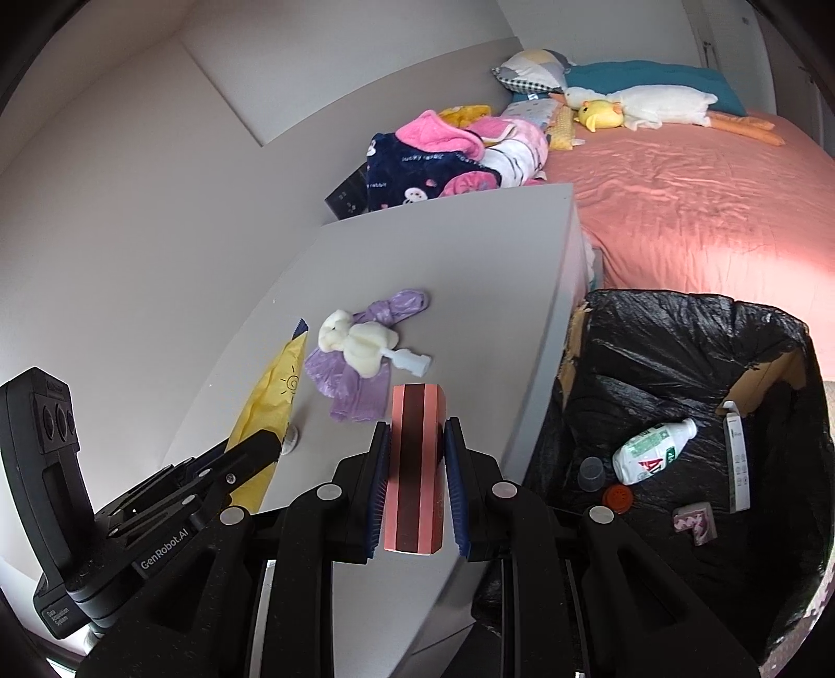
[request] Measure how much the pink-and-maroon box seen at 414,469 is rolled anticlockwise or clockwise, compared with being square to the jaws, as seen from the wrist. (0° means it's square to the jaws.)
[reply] Clockwise by 5°.
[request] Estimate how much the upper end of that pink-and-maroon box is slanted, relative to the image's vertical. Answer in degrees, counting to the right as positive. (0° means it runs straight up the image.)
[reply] 4
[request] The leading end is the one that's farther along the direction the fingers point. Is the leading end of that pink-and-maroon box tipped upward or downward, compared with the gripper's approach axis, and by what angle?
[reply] Upward by 50°.
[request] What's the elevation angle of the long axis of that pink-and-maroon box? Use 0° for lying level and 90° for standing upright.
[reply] 11°.
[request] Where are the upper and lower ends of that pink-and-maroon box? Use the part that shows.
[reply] 420,383 and 408,554
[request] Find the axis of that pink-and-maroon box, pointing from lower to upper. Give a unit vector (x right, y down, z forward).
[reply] x=0.06, y=-0.89, z=0.45
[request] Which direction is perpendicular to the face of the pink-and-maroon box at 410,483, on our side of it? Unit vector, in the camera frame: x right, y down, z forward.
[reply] x=-0.22, y=-0.45, z=-0.86
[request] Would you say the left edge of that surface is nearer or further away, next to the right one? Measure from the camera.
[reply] Further away.
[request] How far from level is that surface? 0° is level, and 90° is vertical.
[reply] 18°.
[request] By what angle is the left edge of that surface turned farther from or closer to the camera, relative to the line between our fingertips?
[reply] Farther from the camera by 13°.
